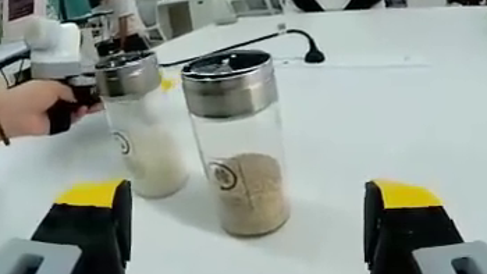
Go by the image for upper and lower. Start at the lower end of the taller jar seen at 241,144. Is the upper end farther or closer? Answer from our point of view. Closer
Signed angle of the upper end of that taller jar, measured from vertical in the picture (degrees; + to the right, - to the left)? -9
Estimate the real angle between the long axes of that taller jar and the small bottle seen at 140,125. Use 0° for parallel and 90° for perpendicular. 2 degrees
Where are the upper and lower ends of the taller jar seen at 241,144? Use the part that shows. 227,52 and 256,234
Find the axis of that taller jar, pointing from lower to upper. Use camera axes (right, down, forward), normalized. (-0.13, -0.86, -0.49)
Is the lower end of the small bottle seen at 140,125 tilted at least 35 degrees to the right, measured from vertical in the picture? No
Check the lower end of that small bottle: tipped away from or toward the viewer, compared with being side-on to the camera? Away from the viewer
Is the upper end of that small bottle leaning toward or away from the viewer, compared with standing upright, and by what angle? 1 degree away from the viewer
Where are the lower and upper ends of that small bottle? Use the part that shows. 166,196 and 120,53
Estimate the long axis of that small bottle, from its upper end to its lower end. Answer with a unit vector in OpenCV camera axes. (0.16, 0.86, 0.49)
